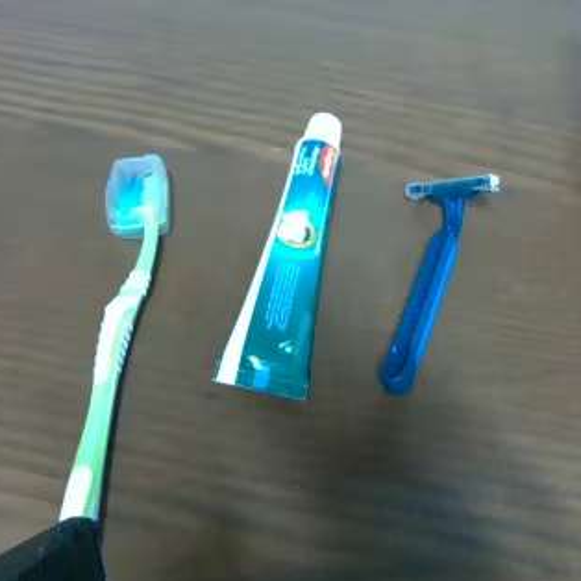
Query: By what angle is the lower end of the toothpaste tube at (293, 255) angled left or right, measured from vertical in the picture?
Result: Left by 13°
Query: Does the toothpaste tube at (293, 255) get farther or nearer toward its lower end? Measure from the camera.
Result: Nearer
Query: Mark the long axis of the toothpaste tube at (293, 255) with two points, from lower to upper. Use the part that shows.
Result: (261, 391) and (326, 113)
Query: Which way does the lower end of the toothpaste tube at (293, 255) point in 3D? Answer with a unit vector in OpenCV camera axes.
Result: [-0.19, 0.84, -0.51]
